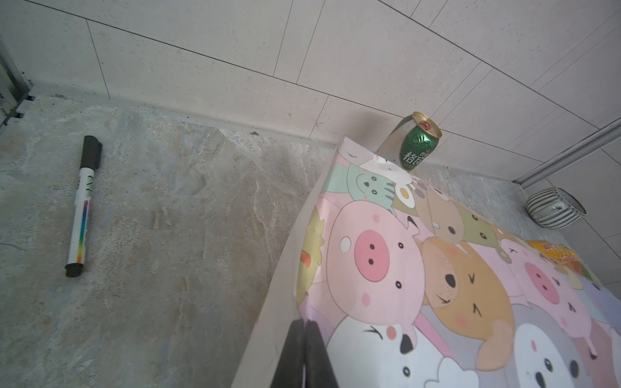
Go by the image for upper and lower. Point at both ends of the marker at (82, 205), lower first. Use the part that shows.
(73, 277) and (92, 136)
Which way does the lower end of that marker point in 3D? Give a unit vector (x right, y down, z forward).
[0.35, 0.81, -0.47]
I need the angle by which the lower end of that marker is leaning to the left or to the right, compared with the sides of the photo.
to the left by 8 deg
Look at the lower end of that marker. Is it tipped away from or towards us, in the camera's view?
towards us
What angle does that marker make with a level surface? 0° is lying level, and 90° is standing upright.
1 deg
